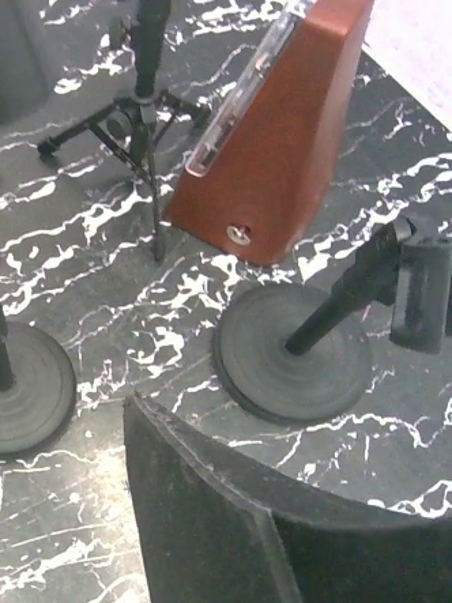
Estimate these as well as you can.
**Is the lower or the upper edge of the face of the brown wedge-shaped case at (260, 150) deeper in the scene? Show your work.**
Normal (right, down, forward): x=-0.42, y=0.71, z=-0.57
Result: Lower.

